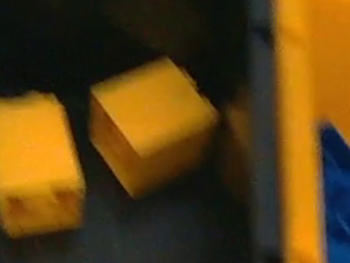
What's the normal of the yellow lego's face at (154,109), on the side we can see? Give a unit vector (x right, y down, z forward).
(0.14, -0.59, -0.80)
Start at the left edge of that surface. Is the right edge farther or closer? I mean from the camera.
Farther.
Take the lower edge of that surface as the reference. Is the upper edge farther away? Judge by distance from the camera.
Yes.
